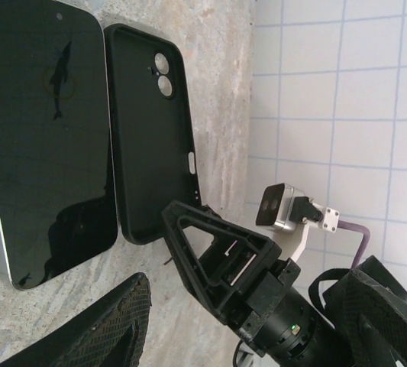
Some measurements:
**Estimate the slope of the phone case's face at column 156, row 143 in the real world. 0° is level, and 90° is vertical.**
5 degrees

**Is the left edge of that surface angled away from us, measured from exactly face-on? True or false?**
False

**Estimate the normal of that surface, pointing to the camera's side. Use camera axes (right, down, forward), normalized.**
(0.85, 0.03, -0.52)

